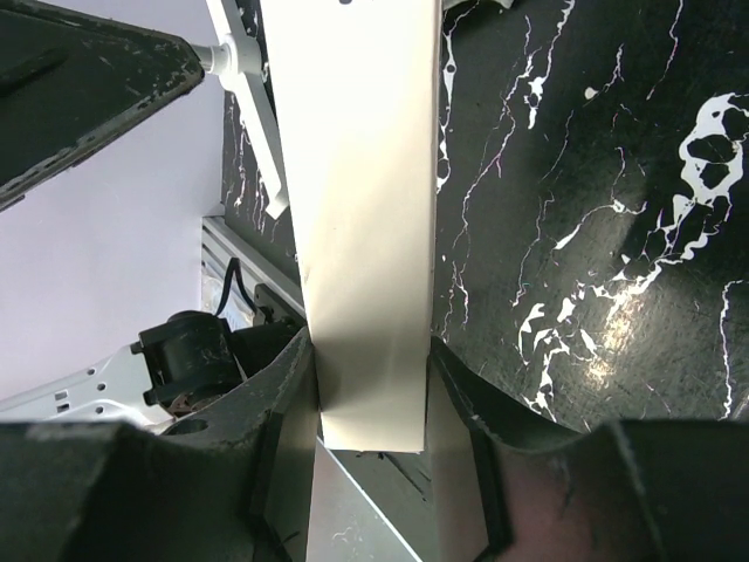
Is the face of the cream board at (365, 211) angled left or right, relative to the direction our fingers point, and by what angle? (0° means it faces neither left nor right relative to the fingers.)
3° left

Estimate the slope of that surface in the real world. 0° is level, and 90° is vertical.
51°

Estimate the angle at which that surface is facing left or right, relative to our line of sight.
5° left

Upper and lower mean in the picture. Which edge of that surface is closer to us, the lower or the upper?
upper

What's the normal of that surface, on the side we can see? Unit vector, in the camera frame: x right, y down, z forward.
[-0.06, 0.50, -0.86]

